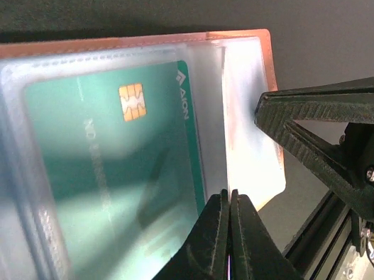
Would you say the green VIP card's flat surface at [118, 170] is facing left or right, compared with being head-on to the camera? right
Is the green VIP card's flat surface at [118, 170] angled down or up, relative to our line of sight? down
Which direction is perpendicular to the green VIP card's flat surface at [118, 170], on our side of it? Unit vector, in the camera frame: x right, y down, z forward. [0.66, 0.11, -0.75]
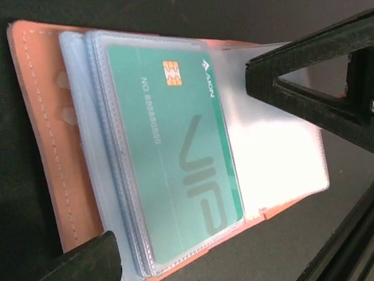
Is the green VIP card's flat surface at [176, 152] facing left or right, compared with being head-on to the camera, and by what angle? 37 degrees right
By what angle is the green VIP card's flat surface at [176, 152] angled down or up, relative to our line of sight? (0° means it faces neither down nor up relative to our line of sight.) 8 degrees up
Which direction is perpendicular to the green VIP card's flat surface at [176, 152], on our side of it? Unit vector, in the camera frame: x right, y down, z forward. [0.63, -0.14, -0.77]
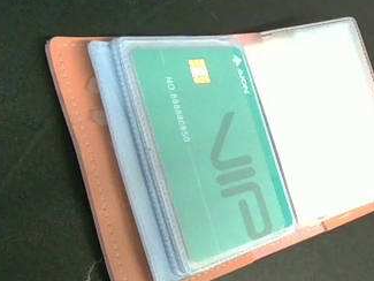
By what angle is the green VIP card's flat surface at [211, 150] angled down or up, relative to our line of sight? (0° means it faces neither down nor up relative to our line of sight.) 17 degrees up
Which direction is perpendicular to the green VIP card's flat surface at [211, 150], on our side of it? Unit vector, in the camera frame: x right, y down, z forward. [0.45, -0.27, -0.85]
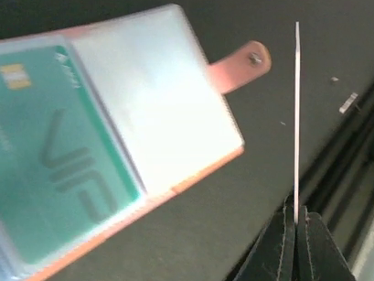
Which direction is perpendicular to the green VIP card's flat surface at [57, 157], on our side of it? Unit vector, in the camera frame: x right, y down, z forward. [0.56, -0.22, -0.80]
